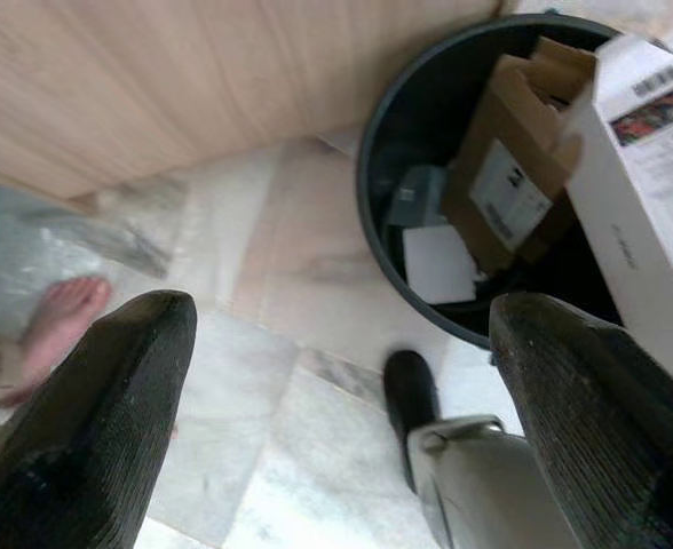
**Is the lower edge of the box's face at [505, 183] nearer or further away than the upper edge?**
further away

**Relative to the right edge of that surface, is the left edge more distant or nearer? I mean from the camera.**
more distant

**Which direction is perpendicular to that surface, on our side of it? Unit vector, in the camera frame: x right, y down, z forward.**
[-0.91, 0.37, -0.19]

